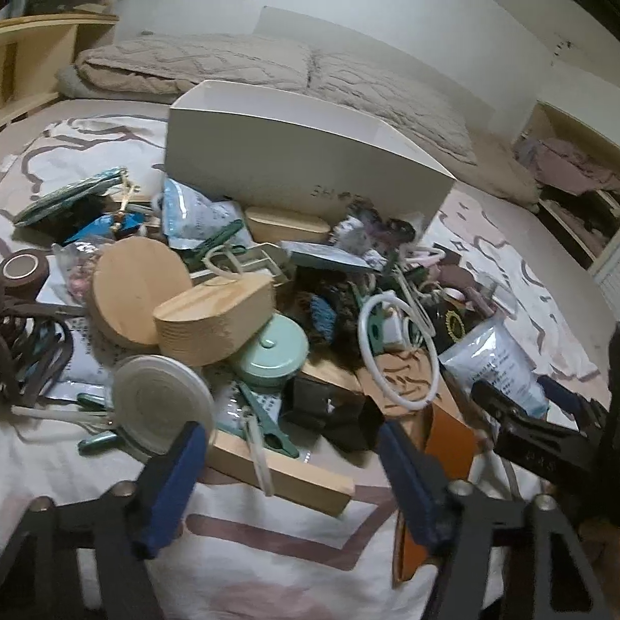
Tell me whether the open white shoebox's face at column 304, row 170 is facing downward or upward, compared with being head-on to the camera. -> Down
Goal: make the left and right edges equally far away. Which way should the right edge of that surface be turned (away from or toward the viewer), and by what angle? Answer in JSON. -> {"turn": "toward", "degrees": 3}
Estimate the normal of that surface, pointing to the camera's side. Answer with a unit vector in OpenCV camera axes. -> [0.05, 0.73, -0.68]
